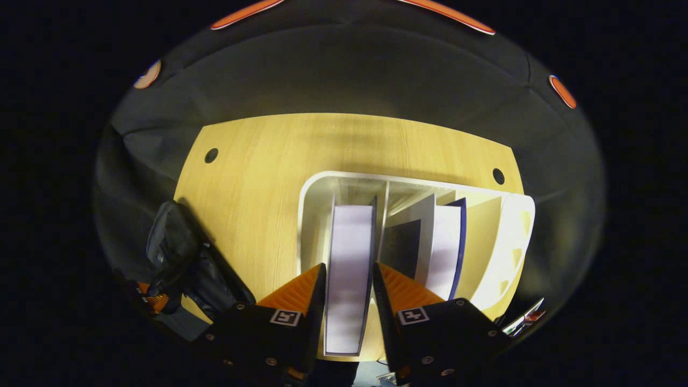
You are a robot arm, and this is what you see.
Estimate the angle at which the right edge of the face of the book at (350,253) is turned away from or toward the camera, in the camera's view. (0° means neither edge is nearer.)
1 deg toward the camera.

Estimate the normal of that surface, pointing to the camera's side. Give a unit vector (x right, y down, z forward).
x=-0.05, y=-0.21, z=-0.98

